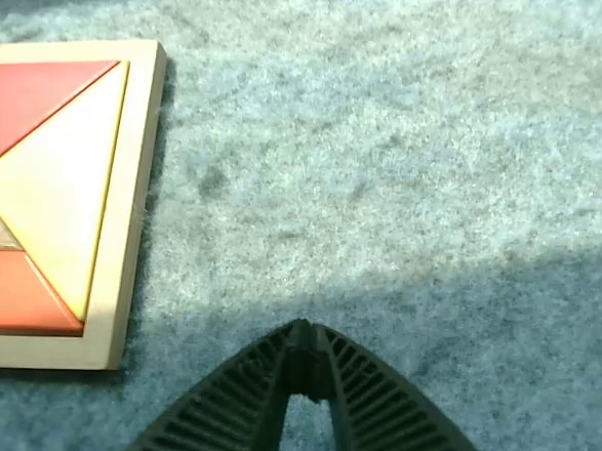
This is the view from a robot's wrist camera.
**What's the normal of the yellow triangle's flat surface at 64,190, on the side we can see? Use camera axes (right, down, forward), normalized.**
x=-0.13, y=-0.31, z=-0.94

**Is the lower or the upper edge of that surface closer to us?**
Lower

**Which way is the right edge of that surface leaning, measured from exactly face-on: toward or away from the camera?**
Toward

